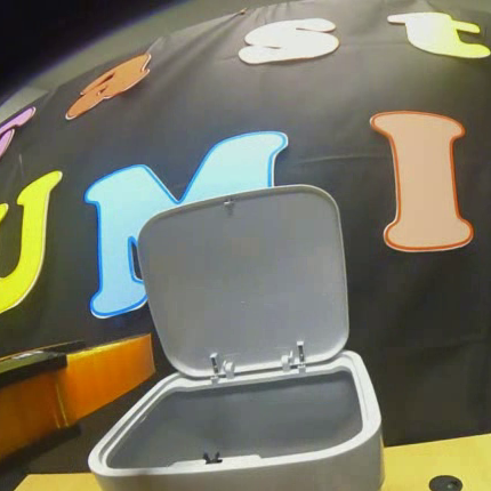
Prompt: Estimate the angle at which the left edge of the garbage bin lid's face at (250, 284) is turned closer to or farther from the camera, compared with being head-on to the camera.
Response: Farther by 11°.

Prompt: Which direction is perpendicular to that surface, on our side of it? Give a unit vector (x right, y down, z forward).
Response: [-0.20, 0.06, -0.98]

